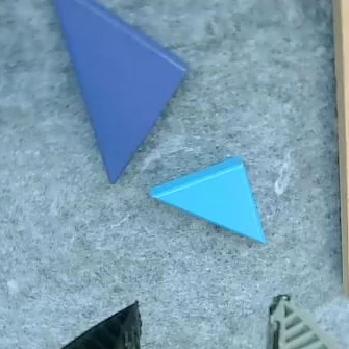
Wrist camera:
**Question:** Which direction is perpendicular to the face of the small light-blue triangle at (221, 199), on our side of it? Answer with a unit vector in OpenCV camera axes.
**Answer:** x=0.04, y=0.39, z=-0.92

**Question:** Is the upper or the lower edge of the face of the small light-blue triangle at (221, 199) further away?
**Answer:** The lower edge.

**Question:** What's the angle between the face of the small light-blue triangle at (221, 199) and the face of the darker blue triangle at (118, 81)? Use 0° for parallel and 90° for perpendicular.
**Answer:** 3 degrees.

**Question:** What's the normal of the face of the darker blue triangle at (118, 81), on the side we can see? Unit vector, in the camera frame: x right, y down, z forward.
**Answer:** x=0.04, y=0.44, z=-0.90

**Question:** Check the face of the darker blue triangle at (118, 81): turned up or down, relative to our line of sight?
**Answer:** Down.

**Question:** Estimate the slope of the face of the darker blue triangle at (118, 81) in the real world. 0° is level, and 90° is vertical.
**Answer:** 2 degrees.

